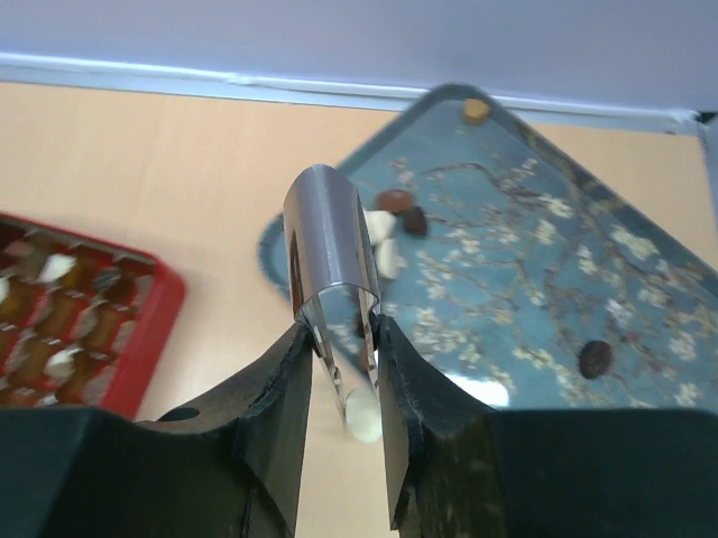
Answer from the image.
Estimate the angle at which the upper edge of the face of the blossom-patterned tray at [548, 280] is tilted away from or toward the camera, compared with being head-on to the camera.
20 degrees away from the camera

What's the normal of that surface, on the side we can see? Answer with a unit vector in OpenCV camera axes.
(-0.01, -0.34, -0.94)

